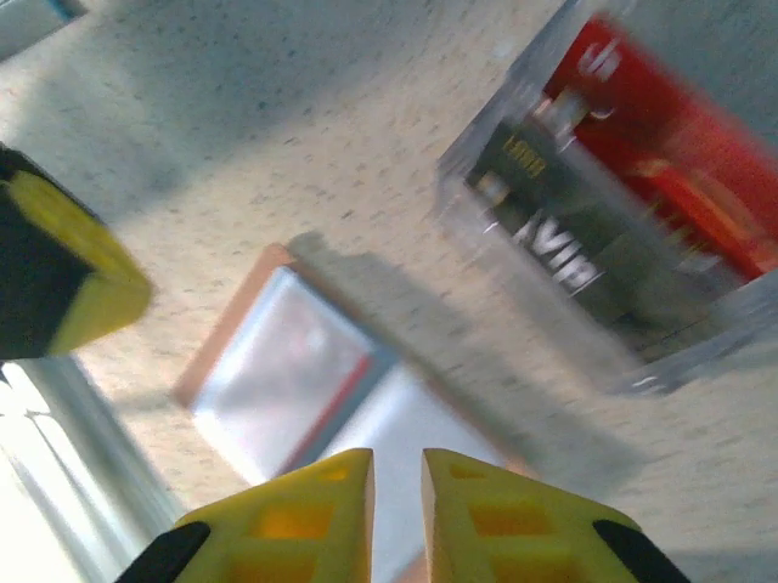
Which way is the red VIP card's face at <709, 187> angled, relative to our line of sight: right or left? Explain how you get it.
Normal (right, down, forward): [-0.68, 0.33, -0.65]
Result: left
